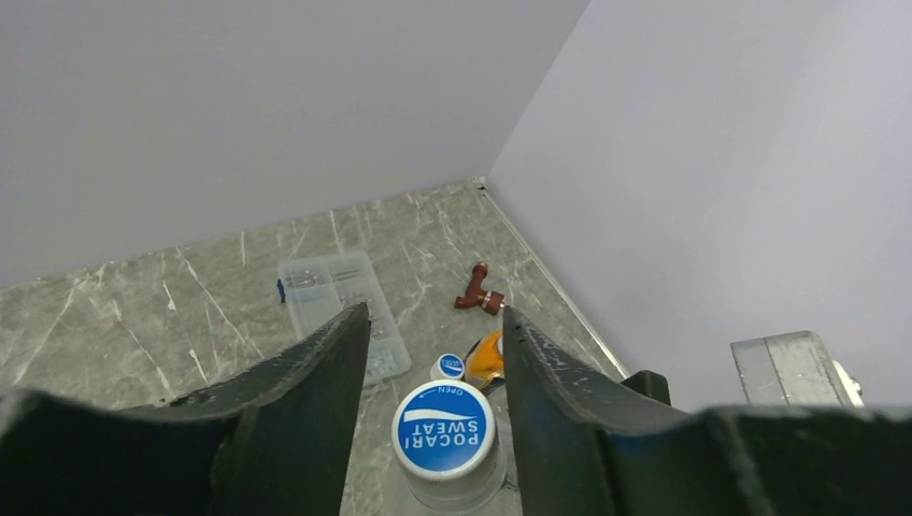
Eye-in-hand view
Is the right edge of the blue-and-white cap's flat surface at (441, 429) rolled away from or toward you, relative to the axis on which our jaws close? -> toward me
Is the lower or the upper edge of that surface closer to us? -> the lower edge
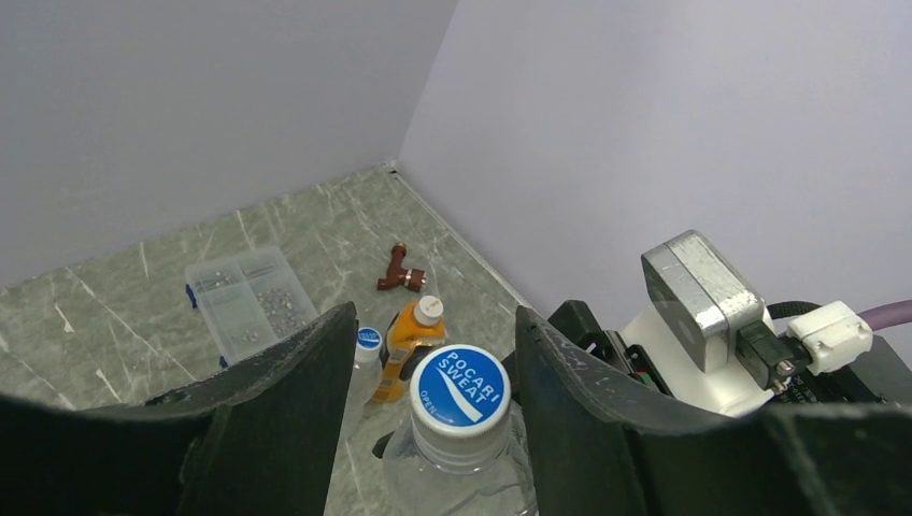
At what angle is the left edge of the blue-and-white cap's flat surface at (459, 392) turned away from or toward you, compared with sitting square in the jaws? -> 2 degrees away from me
